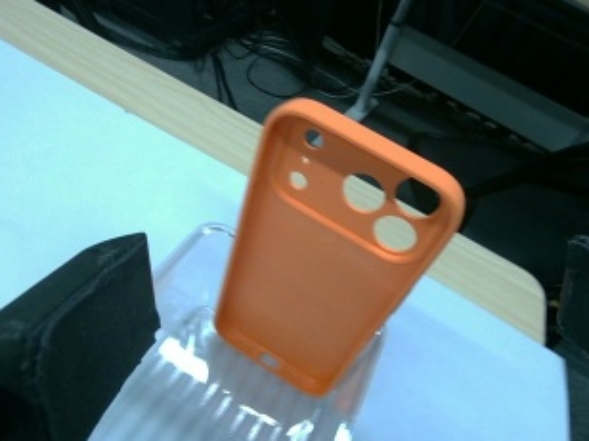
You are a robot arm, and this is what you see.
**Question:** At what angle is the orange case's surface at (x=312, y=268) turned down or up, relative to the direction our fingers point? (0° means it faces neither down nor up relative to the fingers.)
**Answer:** 17° down.

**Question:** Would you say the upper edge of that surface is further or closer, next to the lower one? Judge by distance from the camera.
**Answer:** Closer.

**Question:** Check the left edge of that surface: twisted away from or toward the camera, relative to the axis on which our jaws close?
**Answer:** Away from the camera.

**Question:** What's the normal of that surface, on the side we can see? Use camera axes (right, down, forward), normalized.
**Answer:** x=-0.41, y=0.52, z=-0.75

